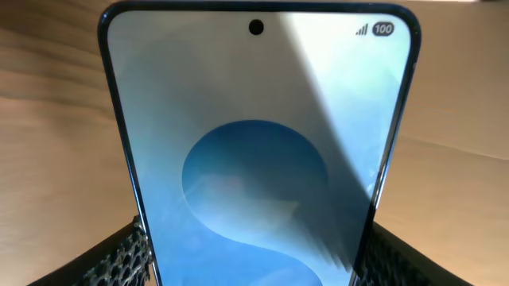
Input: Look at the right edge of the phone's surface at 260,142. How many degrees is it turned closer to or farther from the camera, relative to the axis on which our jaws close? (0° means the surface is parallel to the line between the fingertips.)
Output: Closer to the camera by 1°.
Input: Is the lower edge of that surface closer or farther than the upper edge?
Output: Farther.
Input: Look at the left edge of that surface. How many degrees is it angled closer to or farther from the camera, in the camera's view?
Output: 0°.
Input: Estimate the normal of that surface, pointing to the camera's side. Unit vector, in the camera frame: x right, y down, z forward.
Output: (-0.02, 0.39, -0.92)
